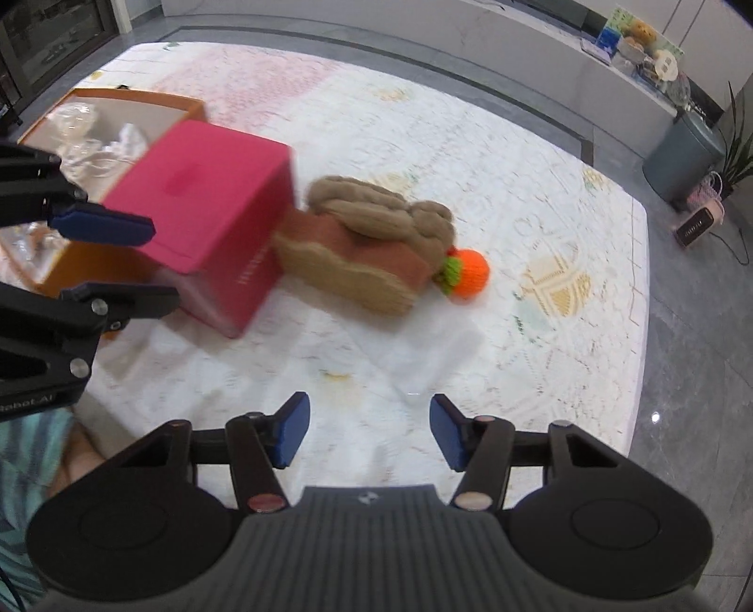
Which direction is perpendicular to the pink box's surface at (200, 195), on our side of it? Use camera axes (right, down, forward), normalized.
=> x=0.10, y=-0.39, z=-0.91
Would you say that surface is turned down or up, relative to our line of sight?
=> up
